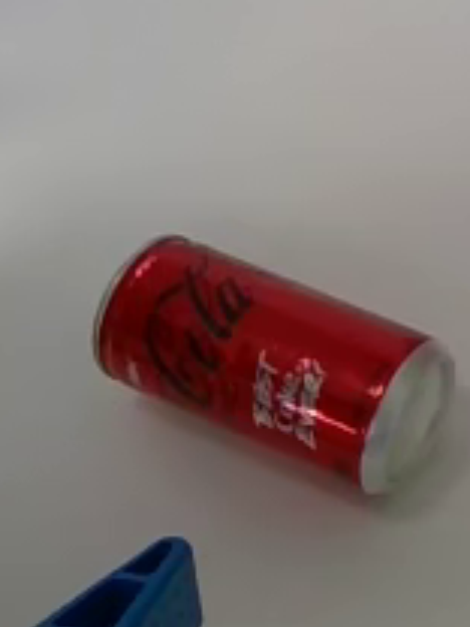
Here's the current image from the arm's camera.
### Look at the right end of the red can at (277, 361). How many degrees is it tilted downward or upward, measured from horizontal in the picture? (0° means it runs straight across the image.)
24 degrees downward.

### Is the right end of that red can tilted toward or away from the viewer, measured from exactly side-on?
Toward the viewer.

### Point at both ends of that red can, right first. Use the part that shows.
(436, 432) and (109, 286)

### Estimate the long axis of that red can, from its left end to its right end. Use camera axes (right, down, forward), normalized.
x=0.80, y=0.37, z=-0.46

